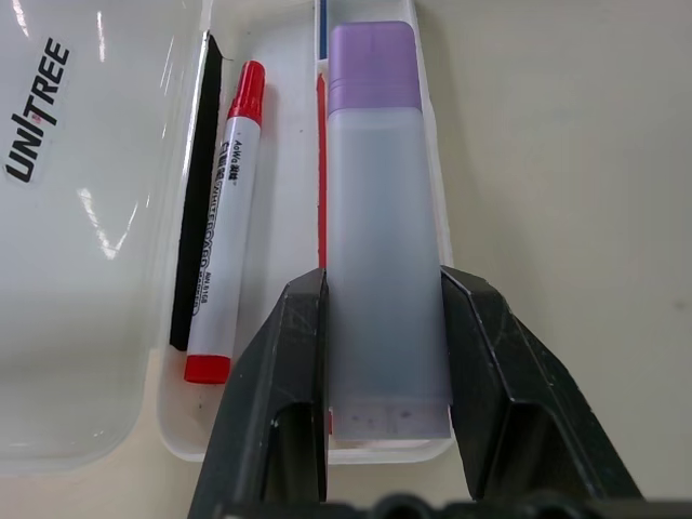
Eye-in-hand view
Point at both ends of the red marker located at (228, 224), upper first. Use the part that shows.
(253, 61) and (205, 383)
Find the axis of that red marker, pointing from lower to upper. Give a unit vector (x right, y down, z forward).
(0.03, -0.93, 0.38)
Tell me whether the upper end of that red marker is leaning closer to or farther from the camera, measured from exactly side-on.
Farther
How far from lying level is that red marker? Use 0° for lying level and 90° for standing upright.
3°
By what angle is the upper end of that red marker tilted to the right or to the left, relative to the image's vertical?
Right by 9°
